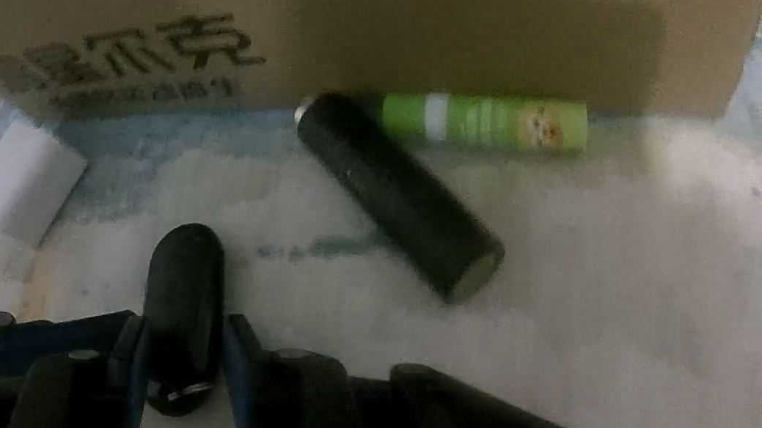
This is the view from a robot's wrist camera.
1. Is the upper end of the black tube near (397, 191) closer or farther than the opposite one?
Farther.
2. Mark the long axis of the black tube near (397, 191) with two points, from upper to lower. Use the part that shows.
(305, 100) and (483, 284)
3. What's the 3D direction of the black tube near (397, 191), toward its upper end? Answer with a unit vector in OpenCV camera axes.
(-0.61, -0.65, 0.45)
